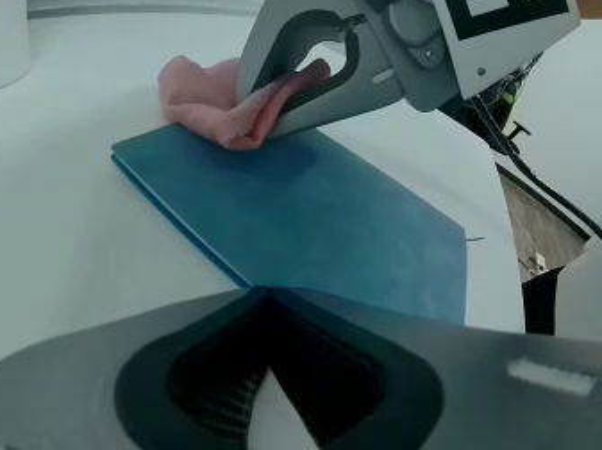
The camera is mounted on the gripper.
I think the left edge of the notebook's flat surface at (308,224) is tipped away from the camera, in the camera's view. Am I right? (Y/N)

N

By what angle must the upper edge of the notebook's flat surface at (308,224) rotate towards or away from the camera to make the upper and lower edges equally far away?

turn it towards the camera by 38°

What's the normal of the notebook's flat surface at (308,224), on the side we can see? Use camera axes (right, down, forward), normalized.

[0.38, -0.56, -0.74]

